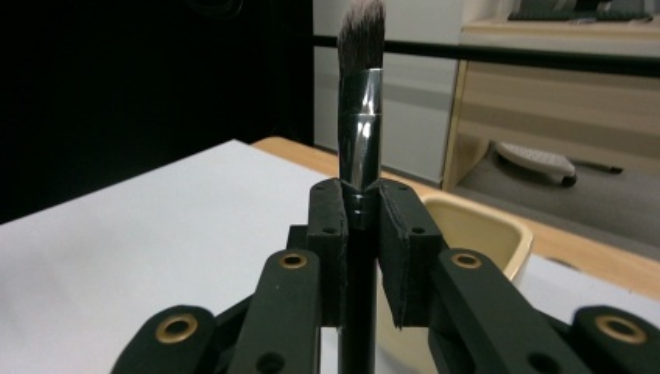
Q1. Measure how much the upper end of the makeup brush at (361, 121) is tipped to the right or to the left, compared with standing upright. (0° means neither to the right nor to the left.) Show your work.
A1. Ends: upper (364, 0); lower (358, 228)
Axis, lower to upper (right, down, forward): (0.02, -1.00, -0.05)
Up: (0.00, -0.87, -0.50)
Result: 1° left.

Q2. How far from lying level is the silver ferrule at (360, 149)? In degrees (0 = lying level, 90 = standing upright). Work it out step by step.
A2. Ends: lower (359, 226); upper (362, 69)
Axis, upper to lower (right, down, forward): (-0.01, 1.00, 0.10)
Up: (0.00, -0.87, -0.50)
Result: 66°.

